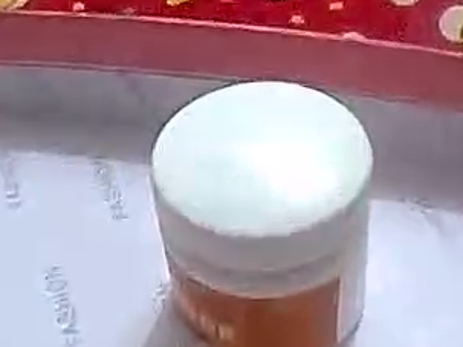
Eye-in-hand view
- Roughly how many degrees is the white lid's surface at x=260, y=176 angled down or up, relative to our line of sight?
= 42° up
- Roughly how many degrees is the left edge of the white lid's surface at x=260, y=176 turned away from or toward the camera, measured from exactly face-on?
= 4° away
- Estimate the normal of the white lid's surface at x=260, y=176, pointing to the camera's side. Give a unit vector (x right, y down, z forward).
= [-0.08, -0.67, -0.74]
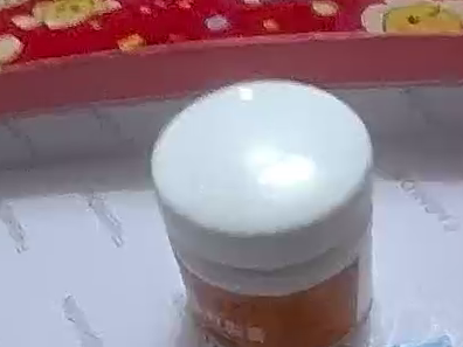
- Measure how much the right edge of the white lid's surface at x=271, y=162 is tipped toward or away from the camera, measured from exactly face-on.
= 8° toward
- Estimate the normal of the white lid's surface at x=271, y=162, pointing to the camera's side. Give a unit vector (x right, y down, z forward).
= [-0.14, -0.66, -0.73]
